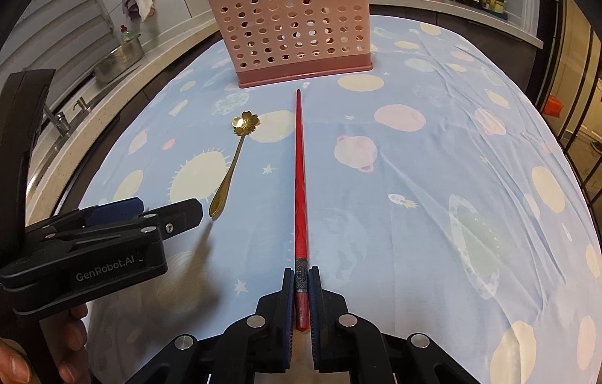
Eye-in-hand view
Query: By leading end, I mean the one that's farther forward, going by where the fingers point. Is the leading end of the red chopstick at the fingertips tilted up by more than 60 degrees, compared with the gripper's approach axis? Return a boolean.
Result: false
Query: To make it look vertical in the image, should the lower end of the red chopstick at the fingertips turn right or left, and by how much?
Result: turn it left by 1 degree
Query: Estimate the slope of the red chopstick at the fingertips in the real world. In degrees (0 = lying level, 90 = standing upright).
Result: 2 degrees
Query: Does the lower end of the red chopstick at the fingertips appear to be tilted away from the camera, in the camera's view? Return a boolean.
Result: false
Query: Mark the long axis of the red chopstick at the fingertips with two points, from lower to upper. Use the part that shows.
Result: column 302, row 331 and column 298, row 89
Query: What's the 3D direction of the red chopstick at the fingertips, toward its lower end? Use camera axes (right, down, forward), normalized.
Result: [0.01, 0.77, -0.64]
